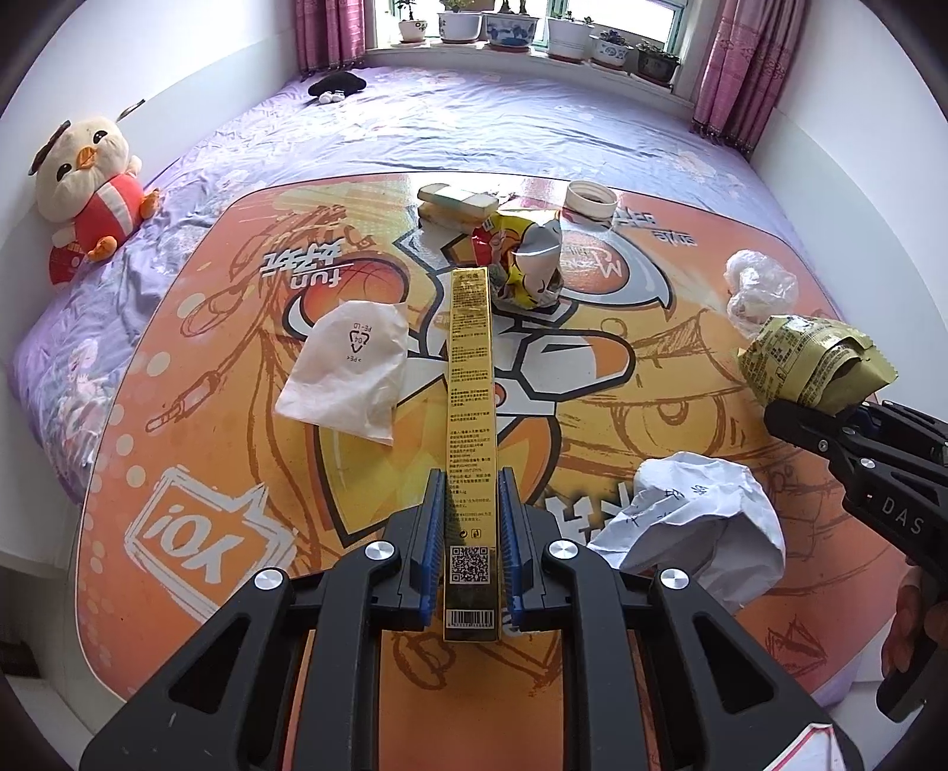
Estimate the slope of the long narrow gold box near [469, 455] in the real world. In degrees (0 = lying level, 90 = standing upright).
0°
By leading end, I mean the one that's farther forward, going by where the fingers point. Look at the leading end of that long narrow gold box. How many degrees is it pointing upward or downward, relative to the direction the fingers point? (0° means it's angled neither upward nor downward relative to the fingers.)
44° upward
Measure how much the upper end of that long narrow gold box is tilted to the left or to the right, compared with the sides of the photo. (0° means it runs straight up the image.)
0°
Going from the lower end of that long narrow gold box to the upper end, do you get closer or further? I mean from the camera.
Further
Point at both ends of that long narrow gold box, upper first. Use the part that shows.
[470, 267] and [469, 641]
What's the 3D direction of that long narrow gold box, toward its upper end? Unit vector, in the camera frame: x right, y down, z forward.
(0.00, -0.86, 0.52)
